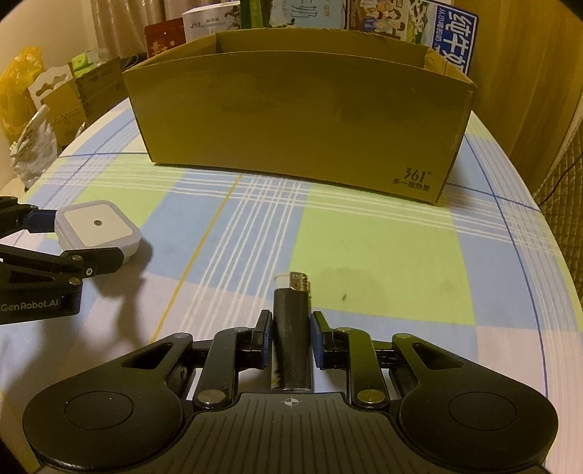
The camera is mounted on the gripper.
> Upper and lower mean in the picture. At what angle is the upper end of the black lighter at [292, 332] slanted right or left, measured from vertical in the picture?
left by 3°
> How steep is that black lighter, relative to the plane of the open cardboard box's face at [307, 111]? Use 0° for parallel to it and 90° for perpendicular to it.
66°
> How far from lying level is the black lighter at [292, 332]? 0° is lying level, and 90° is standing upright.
15°
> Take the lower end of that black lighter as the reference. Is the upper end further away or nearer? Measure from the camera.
further away
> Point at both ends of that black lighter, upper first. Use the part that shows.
[289, 272] and [295, 391]
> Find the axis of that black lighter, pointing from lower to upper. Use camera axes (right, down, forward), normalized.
x=-0.04, y=-0.56, z=0.83
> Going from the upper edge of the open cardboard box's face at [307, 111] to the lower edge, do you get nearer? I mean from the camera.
no
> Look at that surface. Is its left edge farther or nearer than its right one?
farther
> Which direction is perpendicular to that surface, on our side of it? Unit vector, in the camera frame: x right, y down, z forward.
x=-0.26, y=0.75, z=-0.61
